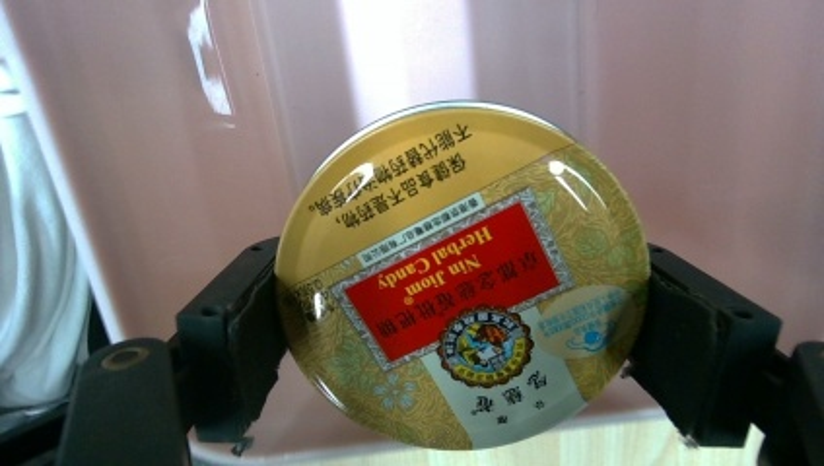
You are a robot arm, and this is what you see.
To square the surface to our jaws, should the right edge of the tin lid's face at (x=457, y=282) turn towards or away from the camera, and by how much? turn it 2° away from the camera
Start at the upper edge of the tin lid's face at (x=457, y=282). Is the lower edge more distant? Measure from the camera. yep
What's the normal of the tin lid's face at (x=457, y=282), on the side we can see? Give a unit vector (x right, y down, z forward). [-0.02, 0.29, -0.96]
